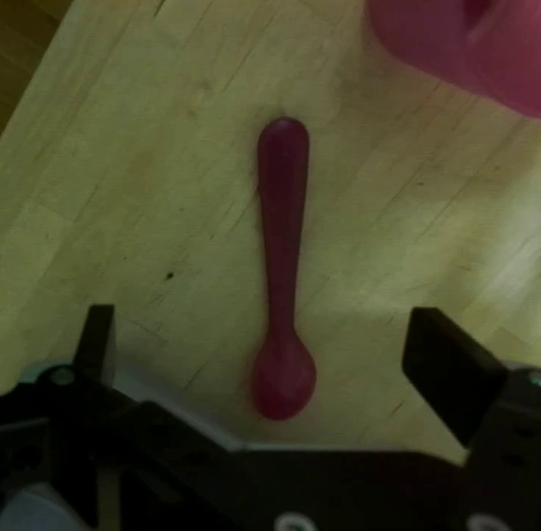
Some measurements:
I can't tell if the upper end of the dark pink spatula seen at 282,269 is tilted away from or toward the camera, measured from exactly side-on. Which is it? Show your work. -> Ends: upper 281,118; lower 283,419
Axis, lower to upper (right, down, forward): x=-0.01, y=-0.92, z=-0.40
Result: toward the camera
